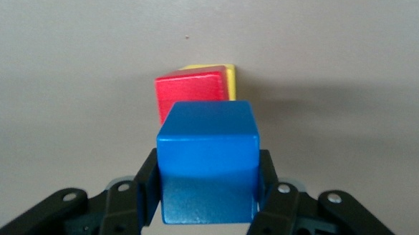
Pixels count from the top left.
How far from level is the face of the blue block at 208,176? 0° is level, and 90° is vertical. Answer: 7°
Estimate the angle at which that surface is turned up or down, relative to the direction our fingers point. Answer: down by 3°
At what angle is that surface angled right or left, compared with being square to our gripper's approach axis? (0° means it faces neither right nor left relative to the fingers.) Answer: right by 1°
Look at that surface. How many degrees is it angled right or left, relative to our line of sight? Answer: left by 2°
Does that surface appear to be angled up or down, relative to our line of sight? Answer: down
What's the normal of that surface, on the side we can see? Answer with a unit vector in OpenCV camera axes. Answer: x=-0.04, y=0.34, z=-0.94
